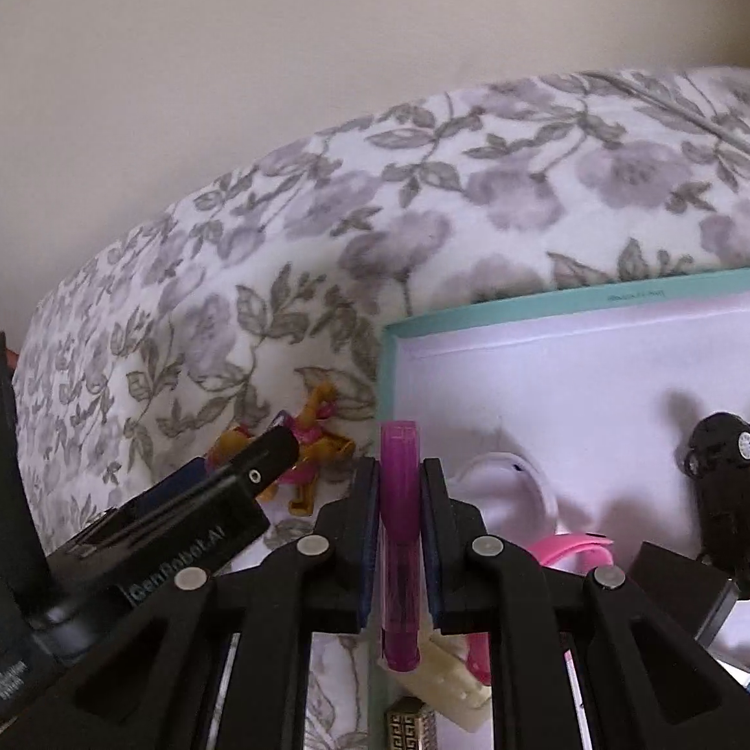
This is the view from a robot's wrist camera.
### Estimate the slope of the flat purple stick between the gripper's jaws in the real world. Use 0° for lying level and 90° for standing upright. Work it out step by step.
Ends: upper <400, 420>; lower <400, 672>
Axis, lower to upper (right, down, forward): x=0.00, y=-0.99, z=0.11
Up: x=-0.43, y=-0.32, z=-0.85
Result: 13°

